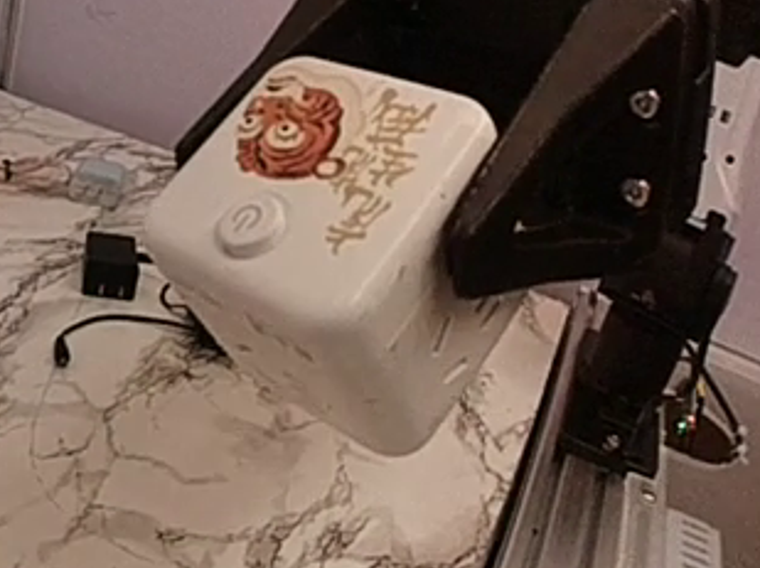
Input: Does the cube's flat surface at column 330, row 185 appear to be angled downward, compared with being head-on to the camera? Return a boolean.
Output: False
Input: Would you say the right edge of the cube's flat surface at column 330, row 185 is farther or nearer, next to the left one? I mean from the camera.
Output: Nearer
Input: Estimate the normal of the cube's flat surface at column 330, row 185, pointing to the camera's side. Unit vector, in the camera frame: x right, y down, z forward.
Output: [-0.26, -0.51, -0.82]
